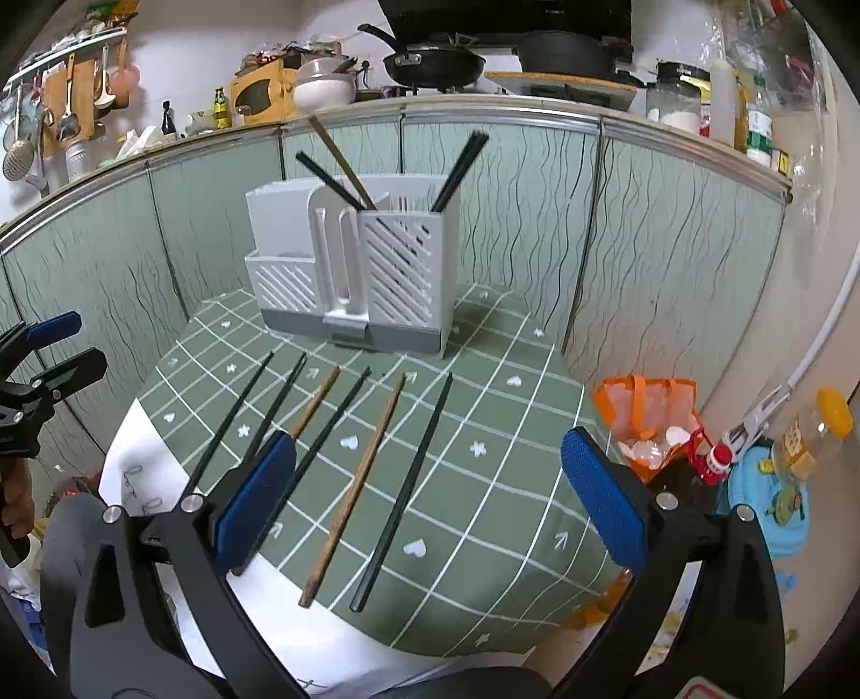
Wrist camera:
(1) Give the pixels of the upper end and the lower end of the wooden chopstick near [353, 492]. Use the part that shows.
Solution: [404, 374] and [304, 607]
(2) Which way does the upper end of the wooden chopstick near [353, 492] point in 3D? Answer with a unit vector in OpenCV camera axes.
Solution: (0.24, -0.61, 0.75)
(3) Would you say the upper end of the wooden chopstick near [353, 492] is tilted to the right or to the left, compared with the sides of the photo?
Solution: to the right
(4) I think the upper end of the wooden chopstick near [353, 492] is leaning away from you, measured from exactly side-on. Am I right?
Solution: yes
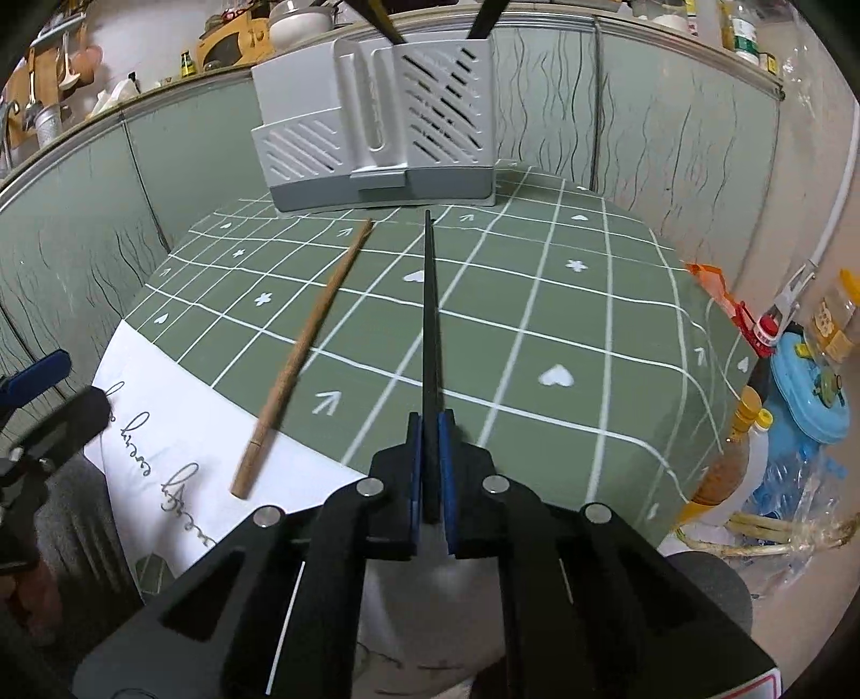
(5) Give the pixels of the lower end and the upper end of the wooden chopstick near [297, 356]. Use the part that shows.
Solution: [238, 497] and [372, 220]
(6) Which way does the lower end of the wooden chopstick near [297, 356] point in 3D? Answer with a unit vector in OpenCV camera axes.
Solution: (-0.13, 0.74, -0.66)
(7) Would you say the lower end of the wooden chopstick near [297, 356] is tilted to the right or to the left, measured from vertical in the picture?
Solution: to the left
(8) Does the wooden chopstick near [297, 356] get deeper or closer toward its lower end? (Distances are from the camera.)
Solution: closer
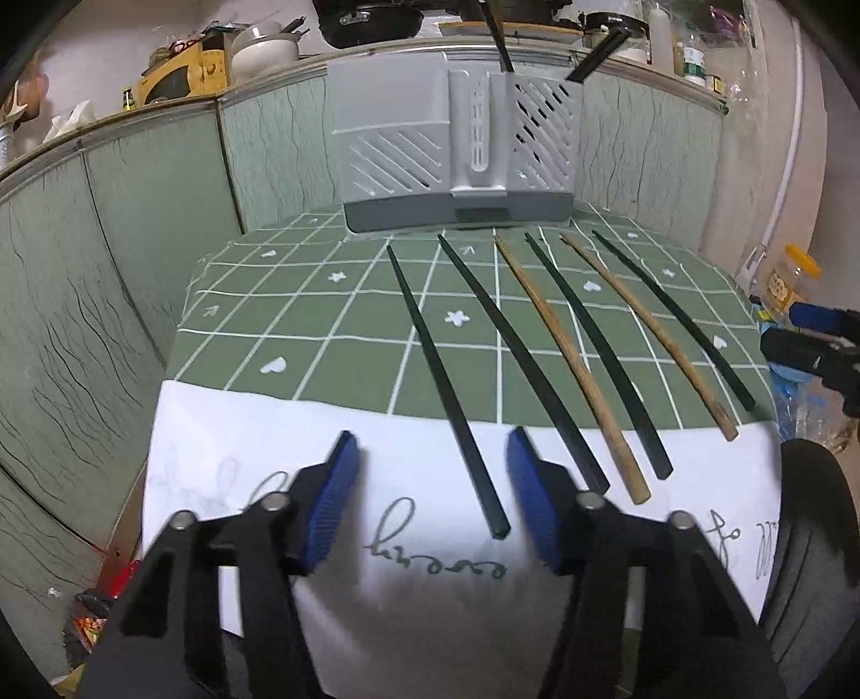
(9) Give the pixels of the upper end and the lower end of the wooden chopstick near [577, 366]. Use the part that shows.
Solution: [495, 237] and [643, 502]
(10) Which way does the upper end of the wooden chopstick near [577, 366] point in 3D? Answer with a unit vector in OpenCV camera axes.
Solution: (-0.10, -0.66, 0.75)
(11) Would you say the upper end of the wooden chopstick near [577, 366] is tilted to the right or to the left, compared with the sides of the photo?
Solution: to the left
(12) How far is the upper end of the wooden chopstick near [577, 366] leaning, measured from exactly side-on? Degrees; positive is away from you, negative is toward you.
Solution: 47
